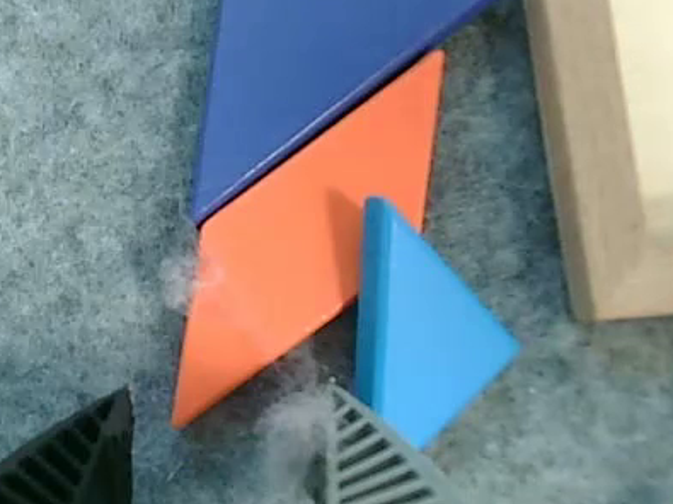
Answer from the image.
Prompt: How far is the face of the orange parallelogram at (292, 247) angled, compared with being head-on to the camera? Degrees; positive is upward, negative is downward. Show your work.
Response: Normal (right, down, forward): x=0.08, y=-0.12, z=-0.99
Result: 7

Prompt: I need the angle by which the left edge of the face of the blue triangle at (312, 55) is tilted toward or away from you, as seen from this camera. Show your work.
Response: Normal (right, down, forward): x=0.04, y=-0.15, z=-0.99
Result: 0°

